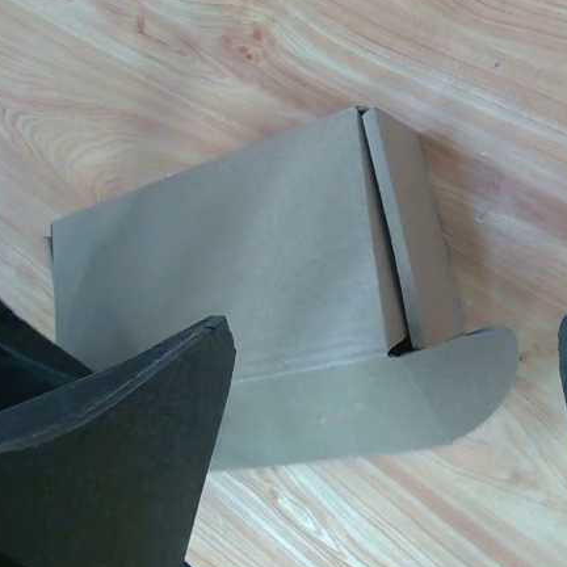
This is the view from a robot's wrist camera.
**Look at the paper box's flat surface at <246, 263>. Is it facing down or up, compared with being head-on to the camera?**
up

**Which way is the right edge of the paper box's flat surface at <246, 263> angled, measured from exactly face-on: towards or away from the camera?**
towards the camera

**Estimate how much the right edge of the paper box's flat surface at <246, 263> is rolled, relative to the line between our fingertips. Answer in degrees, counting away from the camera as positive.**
-23

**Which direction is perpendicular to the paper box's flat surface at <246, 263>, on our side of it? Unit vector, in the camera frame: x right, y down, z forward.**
[-0.57, -0.10, -0.82]

